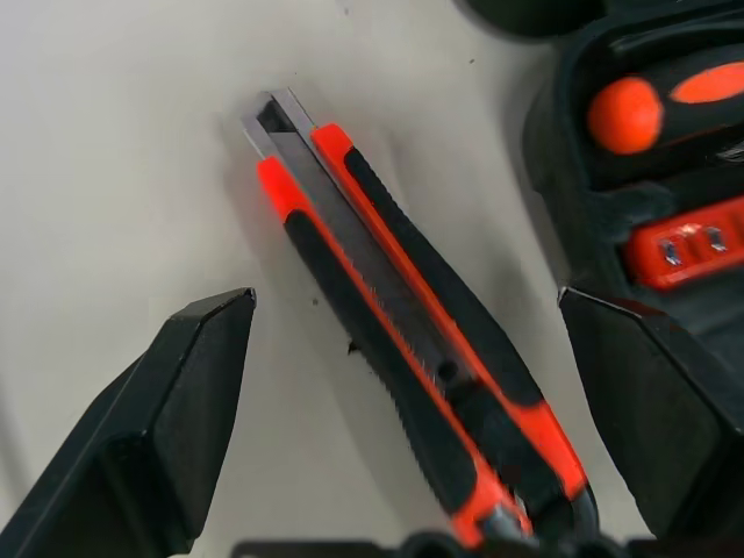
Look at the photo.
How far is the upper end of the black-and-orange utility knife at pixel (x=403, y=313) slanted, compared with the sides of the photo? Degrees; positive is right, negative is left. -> -33
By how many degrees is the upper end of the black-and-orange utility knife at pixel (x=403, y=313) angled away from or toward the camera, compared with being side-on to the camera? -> away from the camera by 19°
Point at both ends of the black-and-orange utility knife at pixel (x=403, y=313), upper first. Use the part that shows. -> (x=264, y=95) and (x=558, y=554)
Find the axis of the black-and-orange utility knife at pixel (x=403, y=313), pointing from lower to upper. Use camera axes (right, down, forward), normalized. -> x=-0.50, y=-0.80, z=0.33
